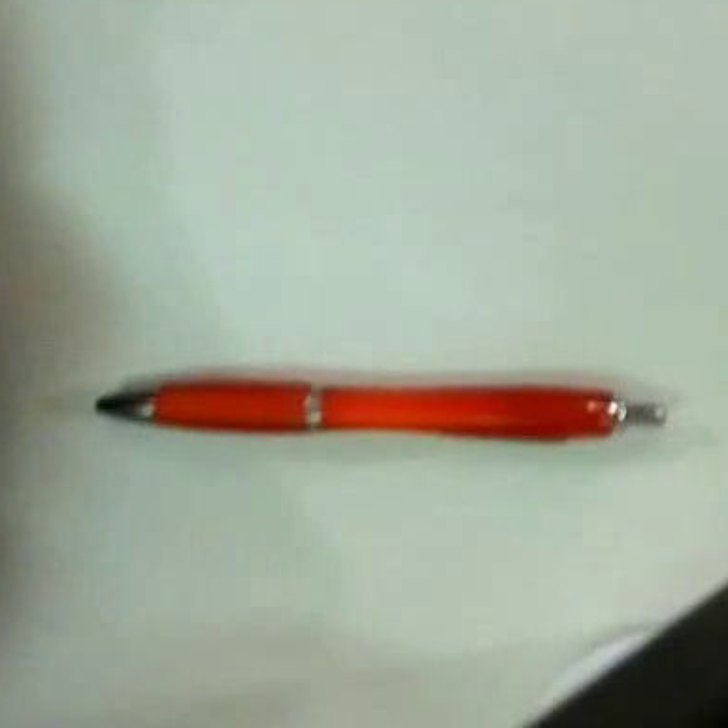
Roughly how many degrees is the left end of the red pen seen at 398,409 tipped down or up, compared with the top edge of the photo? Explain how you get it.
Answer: Ends: left 97,400; right 664,417
Result: up by 2 degrees
